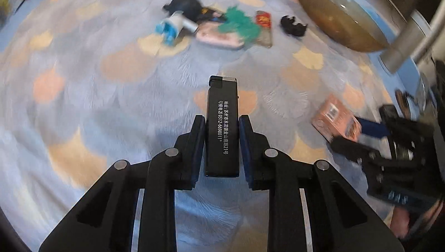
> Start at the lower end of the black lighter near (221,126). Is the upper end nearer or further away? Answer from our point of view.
further away
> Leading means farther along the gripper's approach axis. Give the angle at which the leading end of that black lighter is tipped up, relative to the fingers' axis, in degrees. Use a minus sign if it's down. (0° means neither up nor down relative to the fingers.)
40
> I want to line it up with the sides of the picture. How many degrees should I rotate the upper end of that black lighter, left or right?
turn it right by 1°
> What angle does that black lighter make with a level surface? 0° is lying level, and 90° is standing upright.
2°
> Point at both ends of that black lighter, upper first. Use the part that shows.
(220,75) and (222,177)
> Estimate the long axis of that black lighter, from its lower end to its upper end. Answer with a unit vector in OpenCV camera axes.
x=-0.03, y=-0.95, z=0.31
